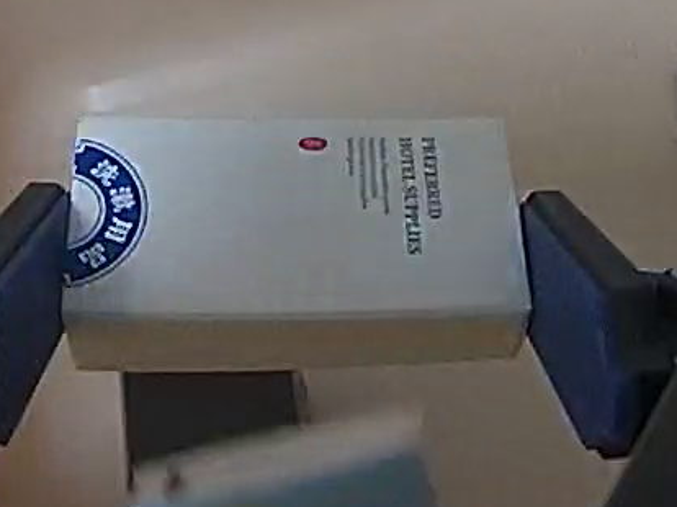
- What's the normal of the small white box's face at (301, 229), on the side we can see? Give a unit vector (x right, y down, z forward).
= [0.01, -0.43, -0.90]
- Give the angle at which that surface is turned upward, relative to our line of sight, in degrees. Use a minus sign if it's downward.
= 27
